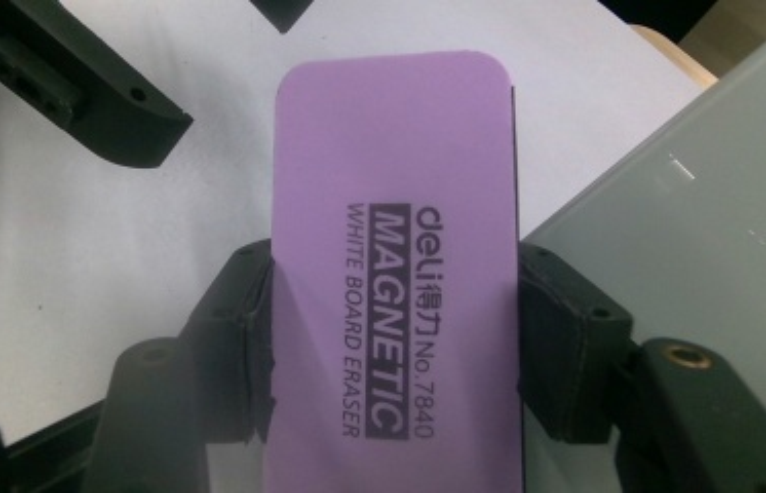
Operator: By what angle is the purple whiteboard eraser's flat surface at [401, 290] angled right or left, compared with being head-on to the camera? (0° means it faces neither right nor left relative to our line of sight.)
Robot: 2° left
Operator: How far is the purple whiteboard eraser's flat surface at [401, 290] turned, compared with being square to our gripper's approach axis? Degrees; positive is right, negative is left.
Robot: -10
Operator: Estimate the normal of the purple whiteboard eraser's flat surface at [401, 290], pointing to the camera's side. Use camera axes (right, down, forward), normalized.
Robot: x=-0.08, y=-0.06, z=-1.00
